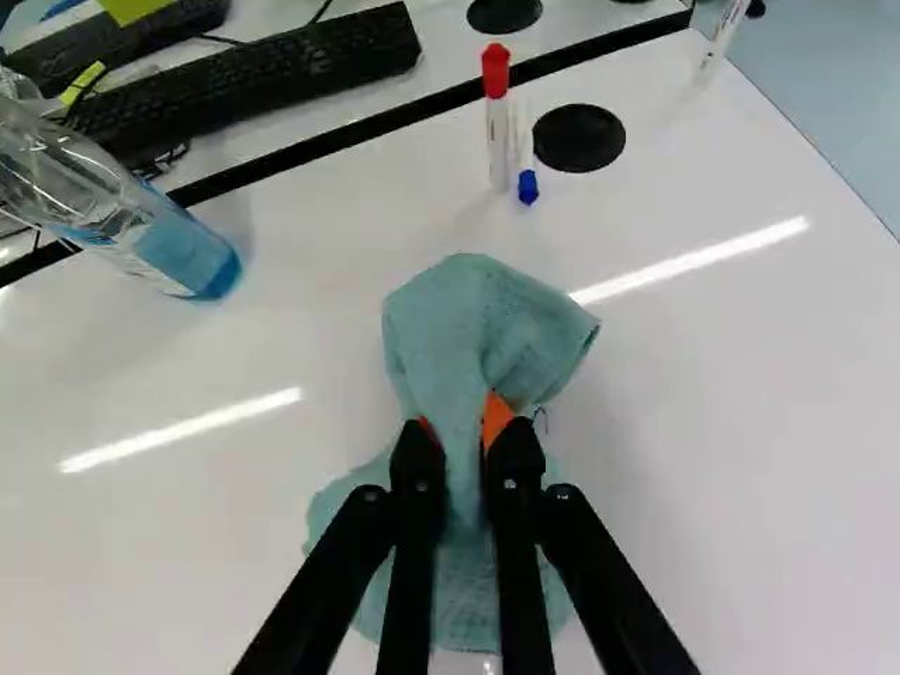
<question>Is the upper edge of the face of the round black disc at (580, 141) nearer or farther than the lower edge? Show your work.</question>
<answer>Normal (right, down, forward): (-0.15, -0.34, -0.93)
Result: farther</answer>
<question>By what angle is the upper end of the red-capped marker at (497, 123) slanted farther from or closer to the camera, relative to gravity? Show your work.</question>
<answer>Ends: upper (494, 42); lower (500, 191)
Axis, lower to upper (right, down, forward): (-0.17, -0.34, -0.93)
Up: (-0.15, -0.35, -0.93)
Result: closer by 1 degree</answer>
